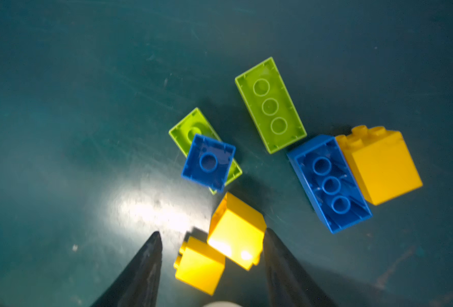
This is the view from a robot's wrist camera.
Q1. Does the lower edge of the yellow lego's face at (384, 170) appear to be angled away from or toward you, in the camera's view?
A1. Away

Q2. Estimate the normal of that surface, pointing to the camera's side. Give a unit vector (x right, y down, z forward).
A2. [0.01, 0.16, -0.99]

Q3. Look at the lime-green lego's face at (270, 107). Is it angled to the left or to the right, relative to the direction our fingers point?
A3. Left

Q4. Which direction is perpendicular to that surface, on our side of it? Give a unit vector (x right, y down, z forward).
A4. [-0.09, 0.23, -0.97]

